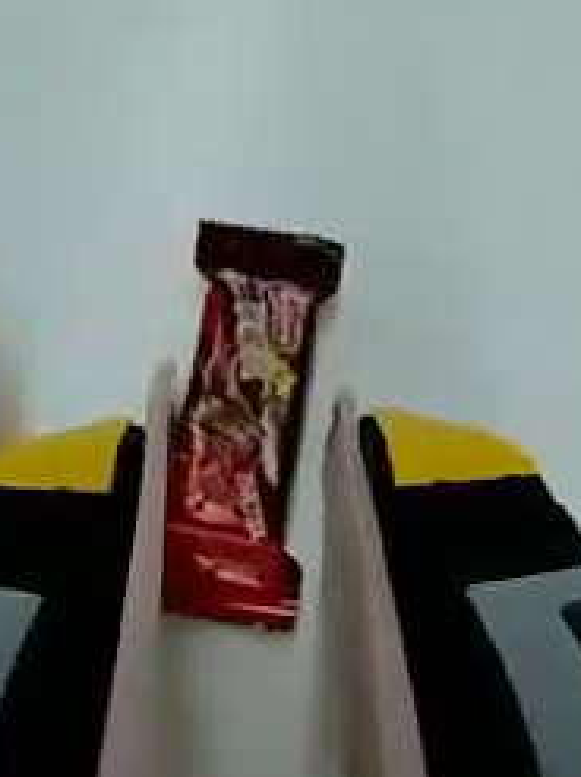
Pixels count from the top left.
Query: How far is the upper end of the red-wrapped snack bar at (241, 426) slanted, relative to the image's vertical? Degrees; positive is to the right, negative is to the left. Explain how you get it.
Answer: Ends: upper (265, 229); lower (216, 620)
Result: 7
